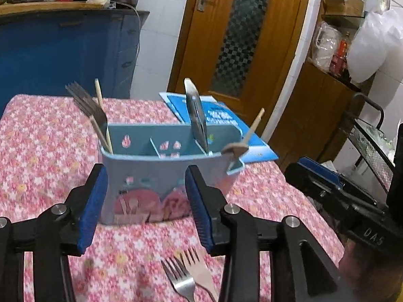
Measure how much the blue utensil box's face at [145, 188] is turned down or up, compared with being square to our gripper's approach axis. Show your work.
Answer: Normal (right, down, forward): x=0.36, y=0.61, z=-0.71
Fingers: x=-0.24, y=-0.42, z=0.88
Result: 13° down
